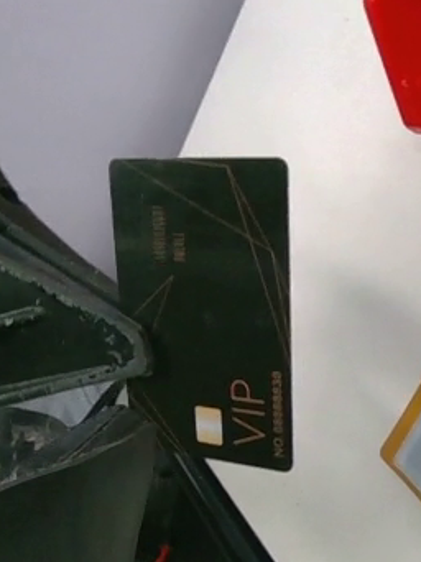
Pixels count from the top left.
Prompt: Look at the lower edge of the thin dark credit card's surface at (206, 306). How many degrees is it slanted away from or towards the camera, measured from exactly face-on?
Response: 13° away

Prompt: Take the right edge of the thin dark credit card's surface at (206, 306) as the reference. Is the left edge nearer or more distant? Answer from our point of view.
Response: more distant

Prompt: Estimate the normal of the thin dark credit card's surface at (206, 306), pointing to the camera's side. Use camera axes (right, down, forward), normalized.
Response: x=-0.51, y=0.16, z=-0.85

